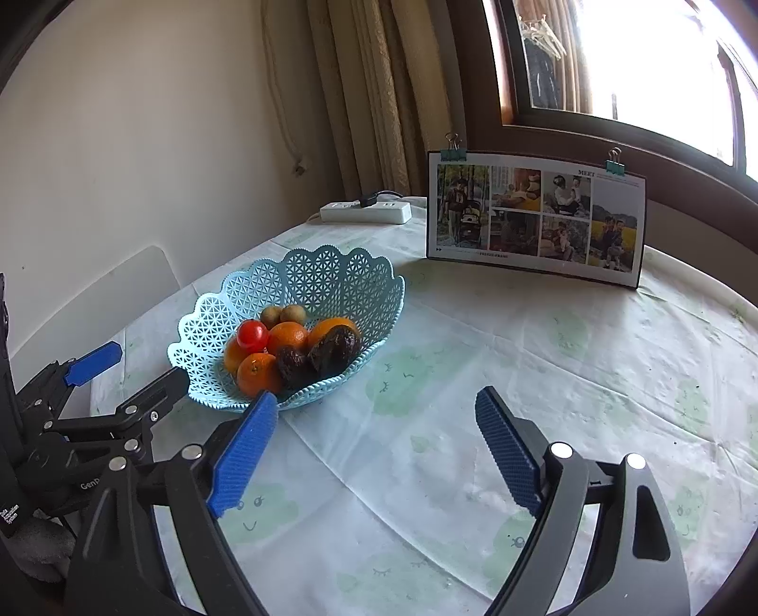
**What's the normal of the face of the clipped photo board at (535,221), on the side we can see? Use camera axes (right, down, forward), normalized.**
x=-0.44, y=0.30, z=-0.85

